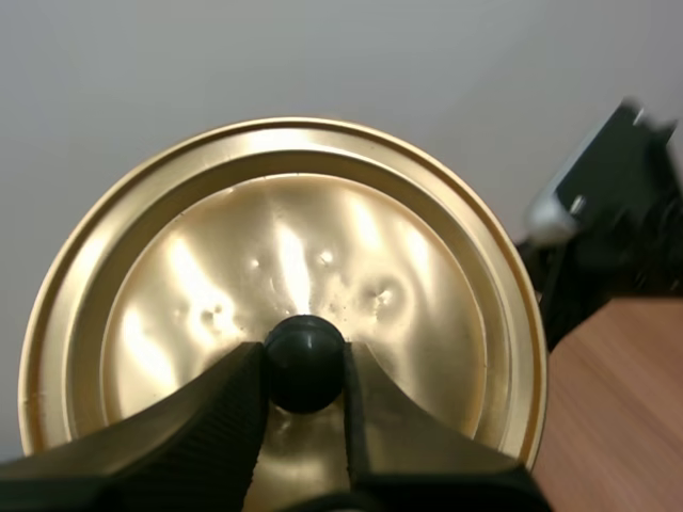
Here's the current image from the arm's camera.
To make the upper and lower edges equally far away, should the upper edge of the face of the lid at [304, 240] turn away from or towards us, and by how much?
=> Turn it towards us by 13 degrees.
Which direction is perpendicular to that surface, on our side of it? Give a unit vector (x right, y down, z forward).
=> (0.06, -0.19, -0.98)
